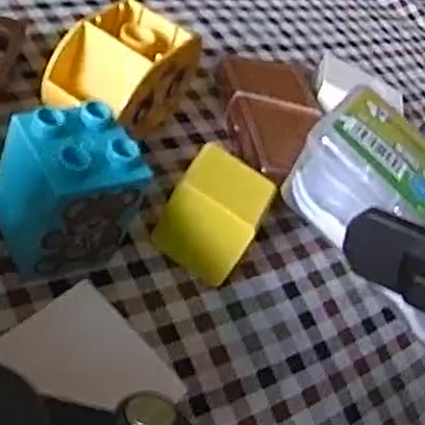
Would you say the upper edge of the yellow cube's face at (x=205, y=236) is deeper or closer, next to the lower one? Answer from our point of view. Closer
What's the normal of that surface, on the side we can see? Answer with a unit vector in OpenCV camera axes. [-0.36, 0.48, -0.80]
